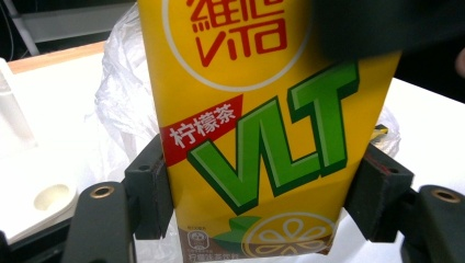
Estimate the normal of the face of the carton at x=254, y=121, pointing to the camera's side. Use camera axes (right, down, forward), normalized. [0.02, 0.45, -0.89]
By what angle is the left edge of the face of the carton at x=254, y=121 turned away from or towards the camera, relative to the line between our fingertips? towards by 1 degree
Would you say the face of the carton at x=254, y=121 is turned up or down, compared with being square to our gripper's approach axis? down
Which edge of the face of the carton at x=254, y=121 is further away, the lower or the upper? lower
